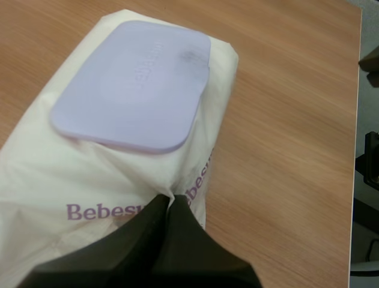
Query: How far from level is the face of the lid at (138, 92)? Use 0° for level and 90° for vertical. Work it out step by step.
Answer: Normal (right, down, forward): x=0.12, y=-0.52, z=-0.84
Up: x=0.22, y=-0.52, z=-0.83
Result: 6 degrees
